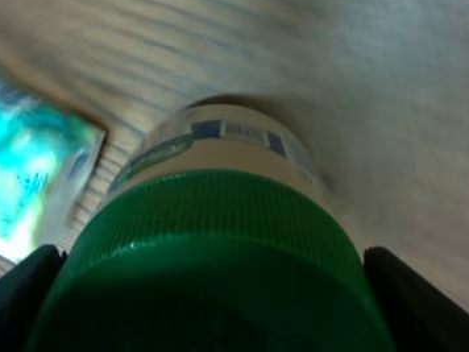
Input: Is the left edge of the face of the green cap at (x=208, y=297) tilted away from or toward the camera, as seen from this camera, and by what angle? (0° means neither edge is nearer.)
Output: 4 degrees away from the camera
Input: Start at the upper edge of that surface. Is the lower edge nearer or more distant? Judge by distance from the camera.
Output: More distant
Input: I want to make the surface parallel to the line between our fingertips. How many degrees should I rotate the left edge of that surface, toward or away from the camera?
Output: Turn it 1 degree toward the camera
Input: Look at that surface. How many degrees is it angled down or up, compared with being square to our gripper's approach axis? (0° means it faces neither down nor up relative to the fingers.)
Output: 15 degrees up
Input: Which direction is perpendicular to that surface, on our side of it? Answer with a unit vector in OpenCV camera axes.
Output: (0.00, 0.30, -0.95)
